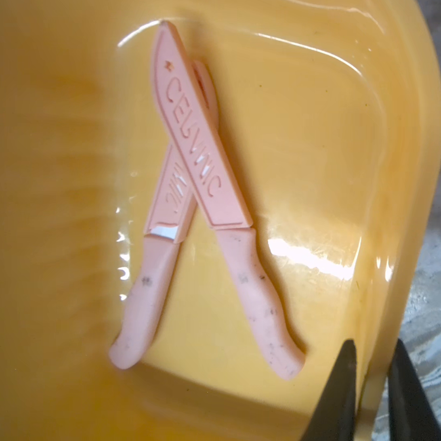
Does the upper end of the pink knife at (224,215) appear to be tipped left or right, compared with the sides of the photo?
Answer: left
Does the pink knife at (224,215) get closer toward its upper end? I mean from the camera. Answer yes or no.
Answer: yes
